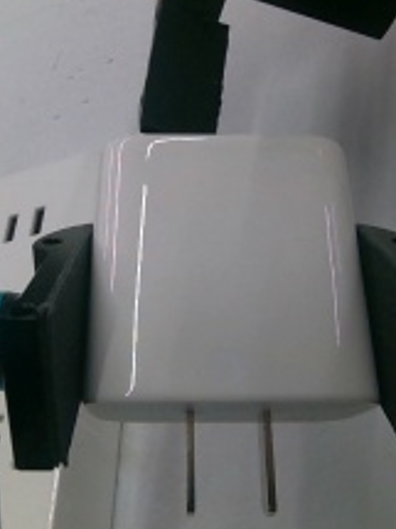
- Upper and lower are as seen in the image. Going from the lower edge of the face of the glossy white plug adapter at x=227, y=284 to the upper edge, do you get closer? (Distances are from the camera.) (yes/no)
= no
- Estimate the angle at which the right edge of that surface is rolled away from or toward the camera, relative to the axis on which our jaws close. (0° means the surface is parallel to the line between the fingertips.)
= away from the camera by 1°
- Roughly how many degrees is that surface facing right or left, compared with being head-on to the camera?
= right by 7°
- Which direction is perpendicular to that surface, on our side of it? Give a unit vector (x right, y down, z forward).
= x=0.06, y=-0.42, z=-0.90
